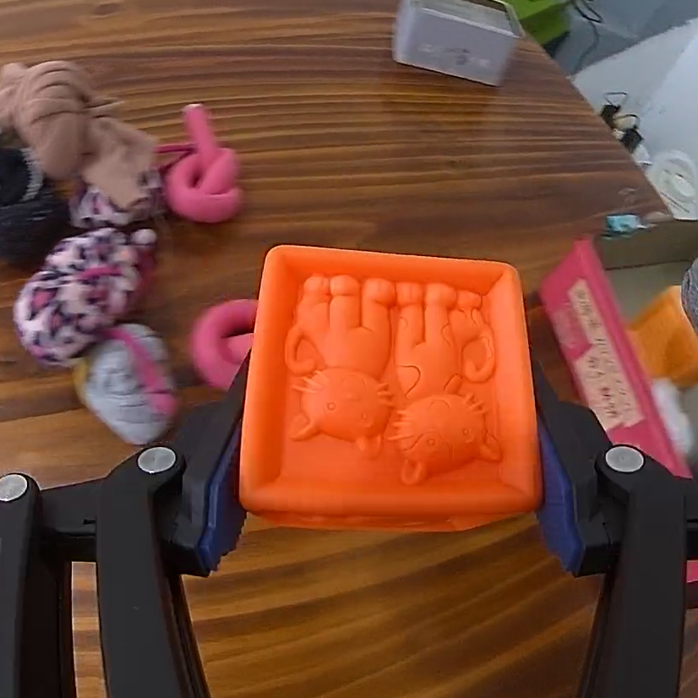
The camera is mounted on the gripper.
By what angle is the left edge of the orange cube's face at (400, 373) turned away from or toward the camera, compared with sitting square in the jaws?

toward by 8°

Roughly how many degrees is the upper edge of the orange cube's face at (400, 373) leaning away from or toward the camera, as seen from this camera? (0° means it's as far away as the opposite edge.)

away by 18°

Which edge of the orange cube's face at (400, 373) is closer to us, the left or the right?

left

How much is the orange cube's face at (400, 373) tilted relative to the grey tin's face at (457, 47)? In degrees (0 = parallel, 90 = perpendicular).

82°

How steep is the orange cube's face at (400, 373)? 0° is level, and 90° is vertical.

8°

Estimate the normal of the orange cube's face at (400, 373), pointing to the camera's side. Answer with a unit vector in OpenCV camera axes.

[0.08, -0.34, -0.94]

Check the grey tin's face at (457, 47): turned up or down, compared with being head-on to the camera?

down

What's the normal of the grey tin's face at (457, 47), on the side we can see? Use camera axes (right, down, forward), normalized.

[-0.06, 0.87, -0.48]

